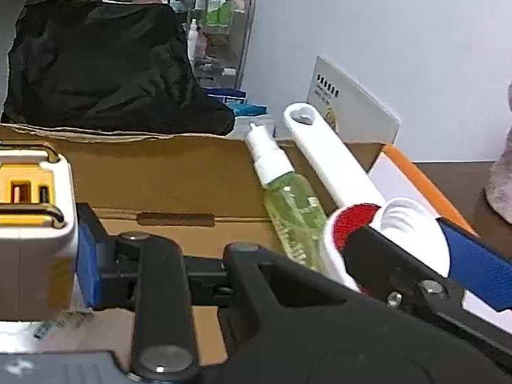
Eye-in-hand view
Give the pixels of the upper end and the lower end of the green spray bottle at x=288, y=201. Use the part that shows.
x=253, y=124 and x=319, y=279
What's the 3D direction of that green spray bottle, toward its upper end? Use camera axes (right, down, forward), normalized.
(-0.40, -0.88, 0.27)
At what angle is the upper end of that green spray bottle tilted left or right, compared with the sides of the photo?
23° left
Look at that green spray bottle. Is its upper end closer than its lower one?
no
